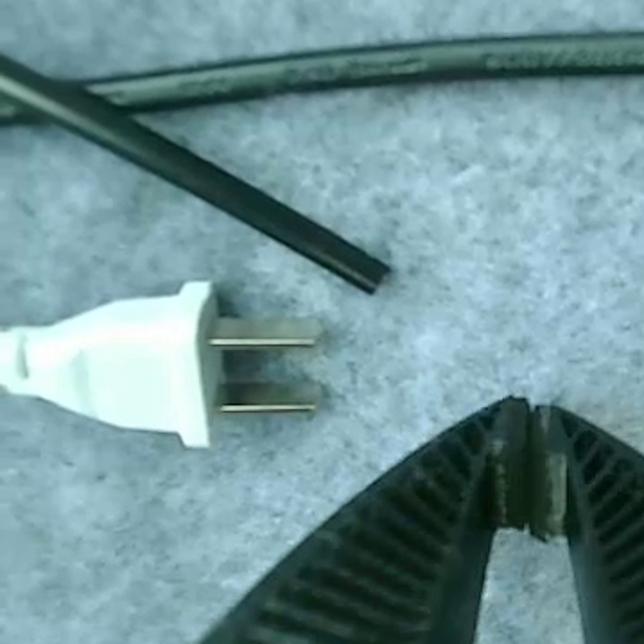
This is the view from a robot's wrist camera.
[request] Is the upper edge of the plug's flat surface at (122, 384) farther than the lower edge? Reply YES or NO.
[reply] NO
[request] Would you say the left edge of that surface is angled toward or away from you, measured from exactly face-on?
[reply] away
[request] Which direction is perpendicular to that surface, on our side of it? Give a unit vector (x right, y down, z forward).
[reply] (-0.23, 0.50, -0.84)
